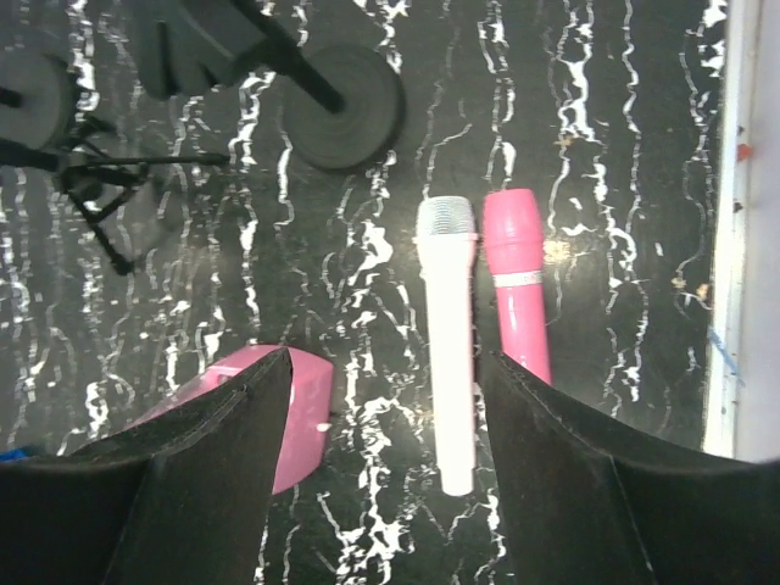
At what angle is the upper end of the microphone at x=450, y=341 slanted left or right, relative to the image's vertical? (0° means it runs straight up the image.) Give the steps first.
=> Ends: upper x=442, y=196; lower x=458, y=495
Result: 3° left
